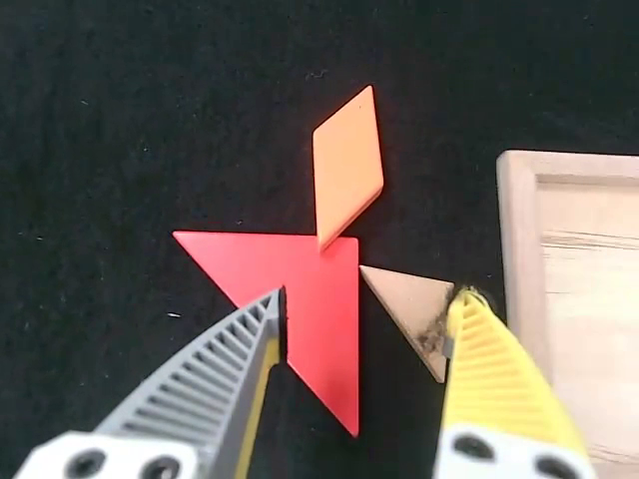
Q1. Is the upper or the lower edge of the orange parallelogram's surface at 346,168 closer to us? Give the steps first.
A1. Normal (right, down, forward): [-0.04, -0.34, -0.94]
Result: lower

